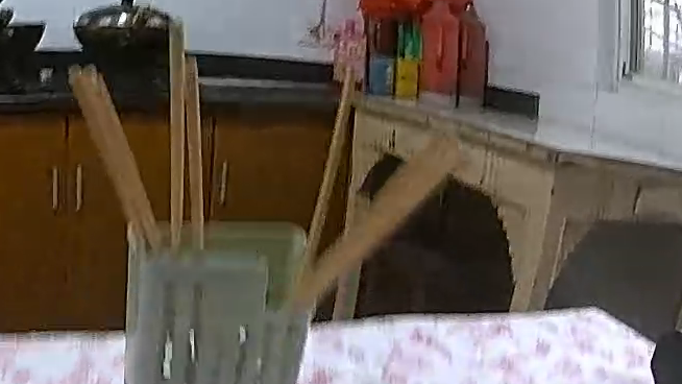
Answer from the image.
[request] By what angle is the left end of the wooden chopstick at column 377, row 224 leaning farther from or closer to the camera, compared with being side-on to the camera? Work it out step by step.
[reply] Ends: left column 292, row 303; right column 458, row 142
Axis, right to left (right, down, forward): x=-0.68, y=0.67, z=0.29
Result: Farther from the camera by 17°
